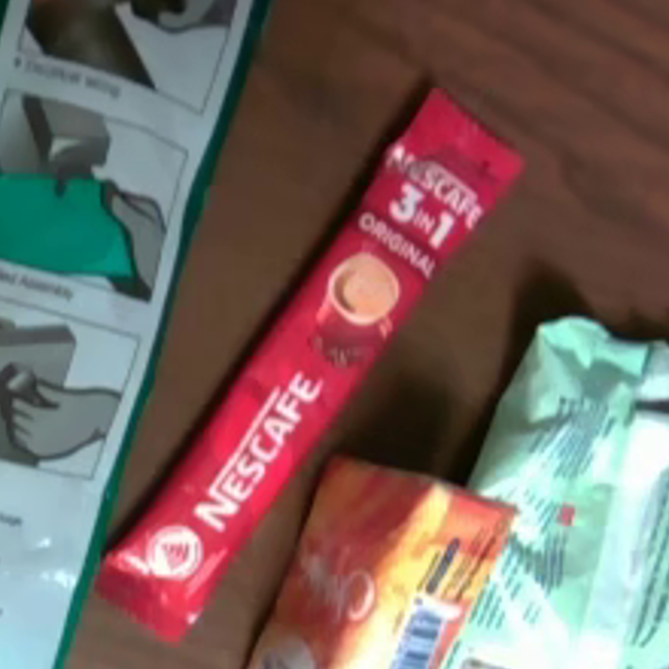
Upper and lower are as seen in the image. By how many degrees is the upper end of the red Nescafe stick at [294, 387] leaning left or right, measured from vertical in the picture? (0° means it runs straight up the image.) 35 deg right
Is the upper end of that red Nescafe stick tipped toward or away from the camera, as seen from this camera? Away
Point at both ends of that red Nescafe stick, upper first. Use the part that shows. [482, 113] and [134, 618]
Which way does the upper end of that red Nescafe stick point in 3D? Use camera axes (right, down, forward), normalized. [0.52, -0.83, 0.21]
